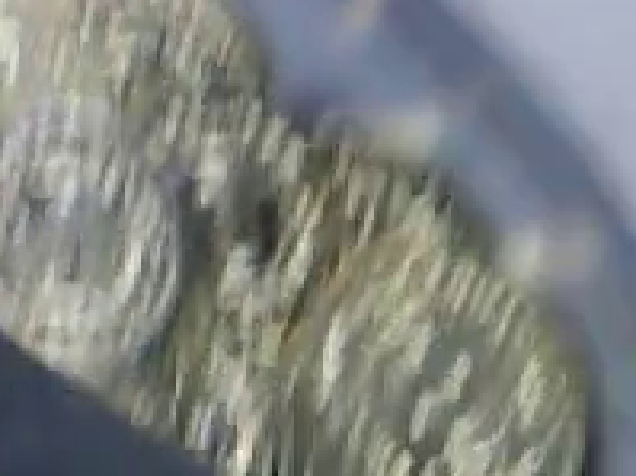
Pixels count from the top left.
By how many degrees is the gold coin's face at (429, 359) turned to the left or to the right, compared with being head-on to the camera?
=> 0°.
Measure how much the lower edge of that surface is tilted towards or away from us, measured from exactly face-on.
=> 0°.
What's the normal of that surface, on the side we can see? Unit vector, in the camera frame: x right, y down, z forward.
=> [-0.06, -0.06, -1.00]
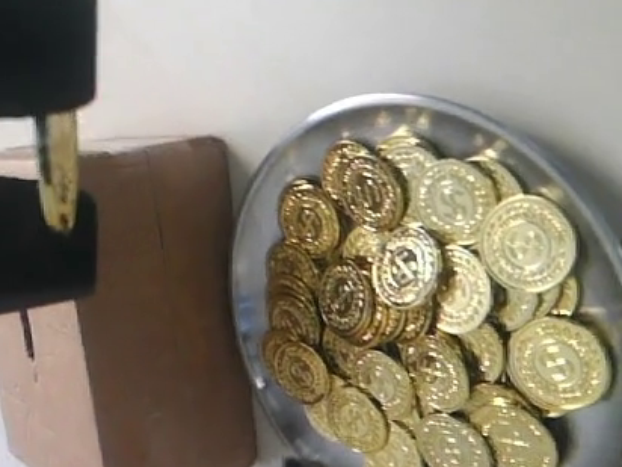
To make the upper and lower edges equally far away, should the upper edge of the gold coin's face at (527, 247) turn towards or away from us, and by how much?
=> Turn it 10° away from us.
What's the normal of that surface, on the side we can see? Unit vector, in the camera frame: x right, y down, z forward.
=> [-0.70, 0.15, -0.70]
